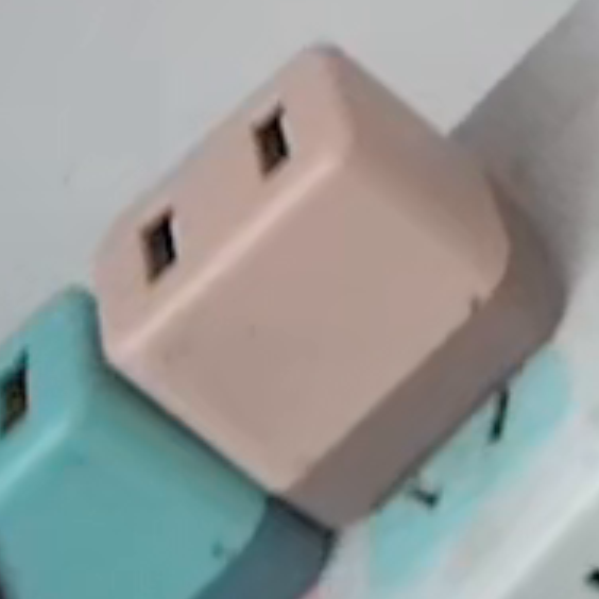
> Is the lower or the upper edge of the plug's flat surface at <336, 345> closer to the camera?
the upper edge
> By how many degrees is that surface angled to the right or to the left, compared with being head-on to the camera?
14 degrees to the right
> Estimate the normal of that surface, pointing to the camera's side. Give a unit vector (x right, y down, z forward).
x=0.17, y=0.60, z=-0.78
